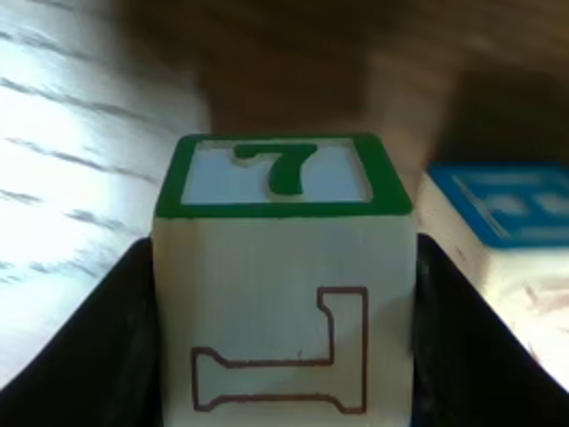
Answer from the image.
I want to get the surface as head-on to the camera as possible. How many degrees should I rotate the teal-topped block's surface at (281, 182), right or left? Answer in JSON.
{"turn": "none", "degrees": 0}
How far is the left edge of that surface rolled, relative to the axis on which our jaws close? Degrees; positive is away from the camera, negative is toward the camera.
0
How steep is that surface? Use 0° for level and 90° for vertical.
88 deg
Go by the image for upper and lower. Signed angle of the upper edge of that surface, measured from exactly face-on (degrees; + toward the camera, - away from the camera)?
-64
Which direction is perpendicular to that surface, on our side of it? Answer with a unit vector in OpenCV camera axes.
(0.00, -0.88, -0.47)
